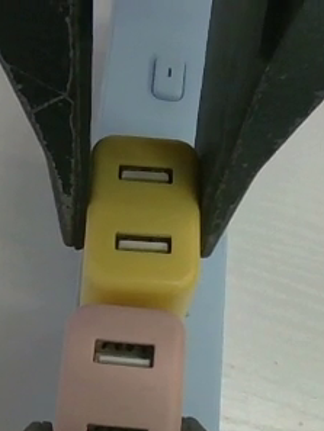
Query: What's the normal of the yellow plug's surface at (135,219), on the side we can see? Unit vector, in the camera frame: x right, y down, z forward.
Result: (0.11, -0.48, -0.87)
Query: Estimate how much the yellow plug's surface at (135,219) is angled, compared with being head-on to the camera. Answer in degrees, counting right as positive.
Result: 5
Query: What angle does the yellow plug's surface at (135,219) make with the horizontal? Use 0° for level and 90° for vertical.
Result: 2 degrees
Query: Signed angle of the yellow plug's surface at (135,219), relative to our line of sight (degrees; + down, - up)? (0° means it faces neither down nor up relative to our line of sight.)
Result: -28
